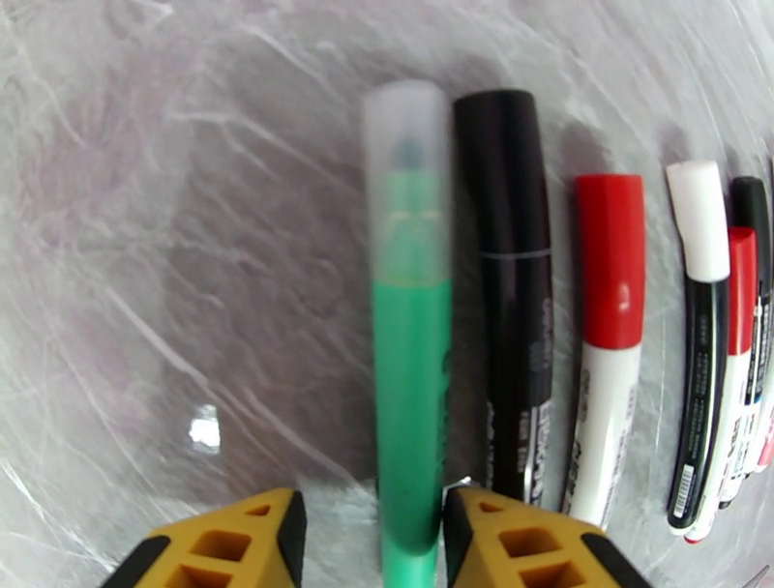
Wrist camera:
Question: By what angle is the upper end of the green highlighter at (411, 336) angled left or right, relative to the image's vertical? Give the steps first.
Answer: Ends: upper (404, 80); lower (407, 587)
Result: 0°

